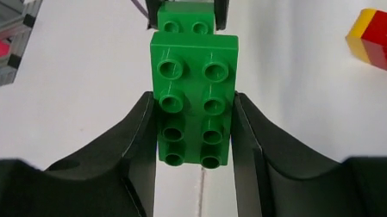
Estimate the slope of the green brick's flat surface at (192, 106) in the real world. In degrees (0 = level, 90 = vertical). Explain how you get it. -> Normal (right, down, forward): [-0.09, 0.64, -0.76]
Up: [-0.54, -0.30, -0.78]
Result: 63°
